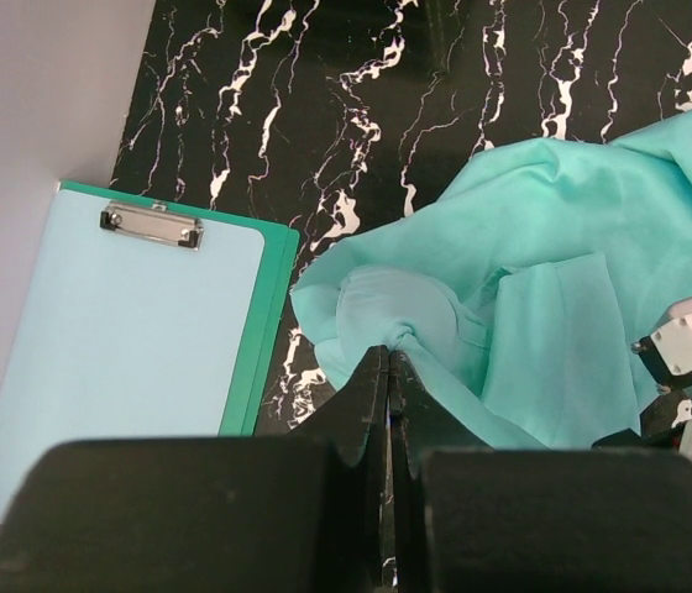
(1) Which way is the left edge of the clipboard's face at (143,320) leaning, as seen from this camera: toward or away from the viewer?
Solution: Away
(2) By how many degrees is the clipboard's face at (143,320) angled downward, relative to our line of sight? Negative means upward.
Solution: -2
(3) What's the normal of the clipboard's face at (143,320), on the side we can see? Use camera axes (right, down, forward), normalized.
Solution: [-0.23, -0.08, -0.97]
